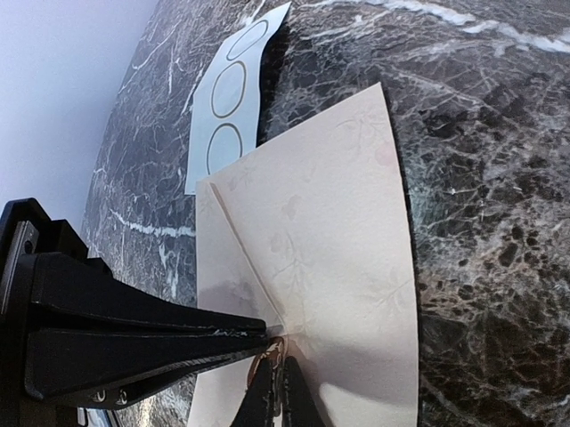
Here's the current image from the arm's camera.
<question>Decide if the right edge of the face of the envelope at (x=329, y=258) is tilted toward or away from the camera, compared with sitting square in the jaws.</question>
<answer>Toward</answer>
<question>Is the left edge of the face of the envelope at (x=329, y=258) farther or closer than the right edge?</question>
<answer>Farther</answer>
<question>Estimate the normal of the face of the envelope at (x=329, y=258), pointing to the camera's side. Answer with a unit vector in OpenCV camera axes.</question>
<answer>[-0.70, -0.17, -0.69]</answer>
